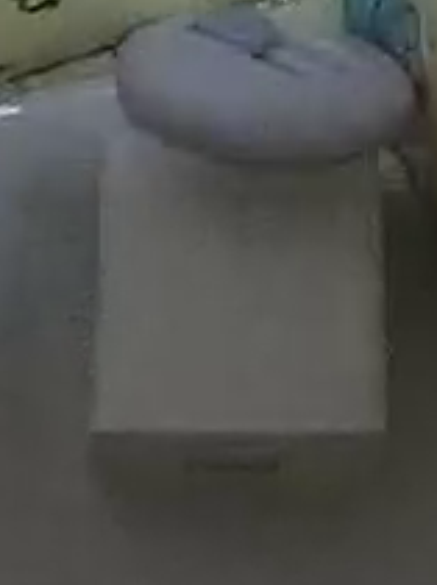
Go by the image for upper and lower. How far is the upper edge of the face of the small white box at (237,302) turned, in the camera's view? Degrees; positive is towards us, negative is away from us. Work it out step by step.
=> Normal (right, down, forward): x=0.03, y=-0.36, z=-0.93
Result: -21
